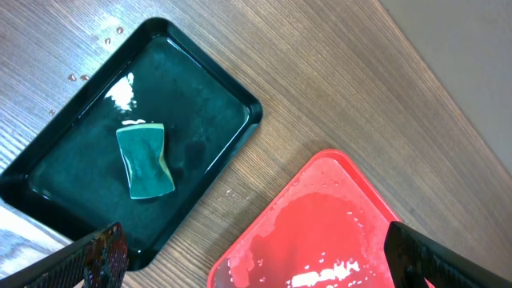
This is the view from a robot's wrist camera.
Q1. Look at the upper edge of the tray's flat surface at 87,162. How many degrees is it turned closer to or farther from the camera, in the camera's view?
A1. 6° closer.

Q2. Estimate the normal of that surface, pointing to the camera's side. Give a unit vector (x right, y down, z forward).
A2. (0.29, 0.03, -0.96)

